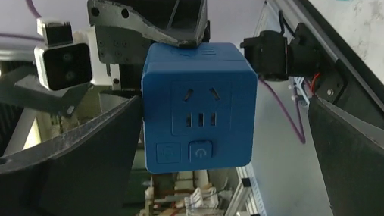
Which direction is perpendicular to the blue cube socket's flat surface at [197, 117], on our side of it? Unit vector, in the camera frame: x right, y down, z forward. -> x=0.04, y=0.43, z=-0.90
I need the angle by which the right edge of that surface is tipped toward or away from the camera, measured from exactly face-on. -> 4 deg away.
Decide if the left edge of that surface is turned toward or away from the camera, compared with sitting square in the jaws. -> Toward.
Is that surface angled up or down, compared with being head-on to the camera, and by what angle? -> 27 deg down.
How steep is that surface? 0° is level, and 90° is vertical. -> 83 deg.
